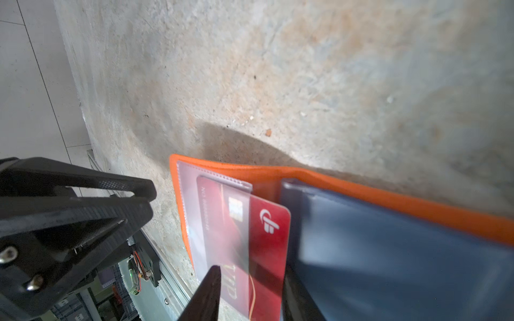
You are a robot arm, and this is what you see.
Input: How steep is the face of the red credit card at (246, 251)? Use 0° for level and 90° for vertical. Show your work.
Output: Normal (right, down, forward): x=-0.53, y=0.26, z=-0.81
Up: x=-0.62, y=0.22, z=-0.75
Result: 7 deg
